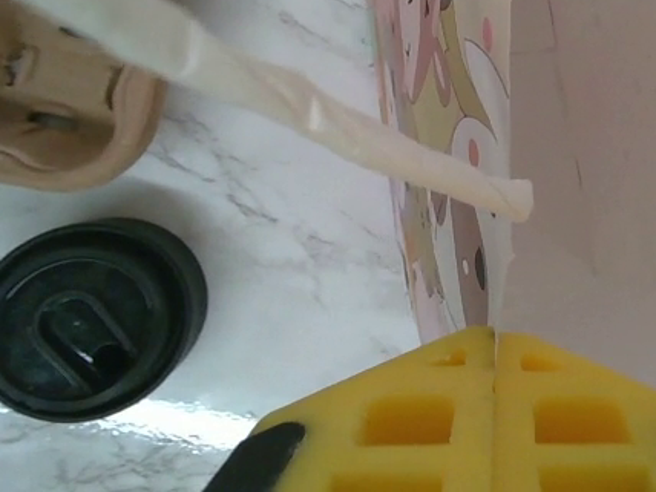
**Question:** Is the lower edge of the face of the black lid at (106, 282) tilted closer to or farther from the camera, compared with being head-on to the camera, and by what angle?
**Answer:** 9° farther.

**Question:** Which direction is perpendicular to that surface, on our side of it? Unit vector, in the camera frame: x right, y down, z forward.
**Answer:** [0.04, 0.11, -0.99]

